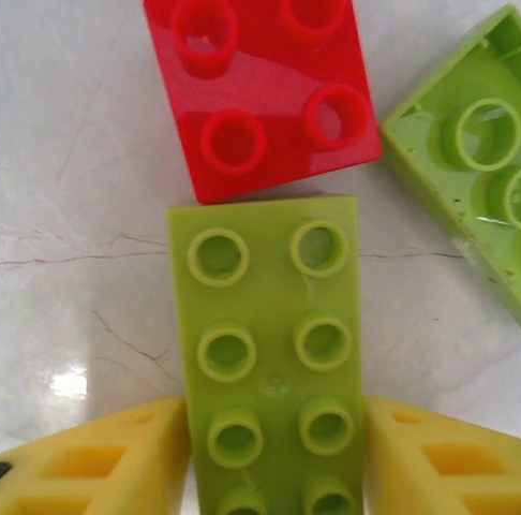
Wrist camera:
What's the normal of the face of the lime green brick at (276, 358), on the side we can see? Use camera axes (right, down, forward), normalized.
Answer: (0.06, 0.15, -0.99)
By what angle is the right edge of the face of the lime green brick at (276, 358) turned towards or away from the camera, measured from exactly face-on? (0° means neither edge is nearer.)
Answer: away by 6°
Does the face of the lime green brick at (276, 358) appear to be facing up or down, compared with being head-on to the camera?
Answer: down
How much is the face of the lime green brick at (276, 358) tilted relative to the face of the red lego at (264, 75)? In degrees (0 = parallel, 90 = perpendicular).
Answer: 4°
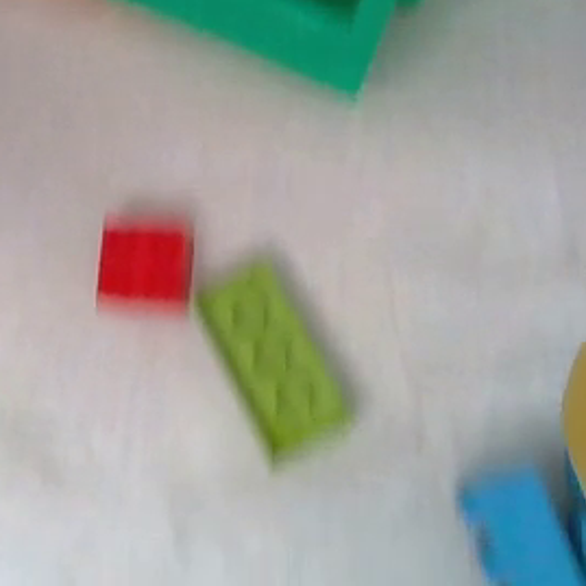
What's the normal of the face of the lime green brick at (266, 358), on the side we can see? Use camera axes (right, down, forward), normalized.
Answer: (-0.11, -0.13, -0.99)
